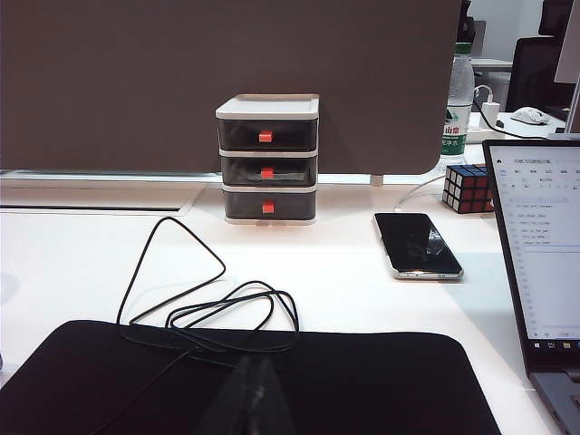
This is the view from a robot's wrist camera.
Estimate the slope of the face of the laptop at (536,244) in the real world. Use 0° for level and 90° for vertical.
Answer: 42 degrees
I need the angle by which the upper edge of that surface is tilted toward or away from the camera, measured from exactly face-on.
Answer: away by 23 degrees
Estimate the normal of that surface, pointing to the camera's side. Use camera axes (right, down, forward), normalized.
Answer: x=-0.06, y=-0.40, z=-0.92
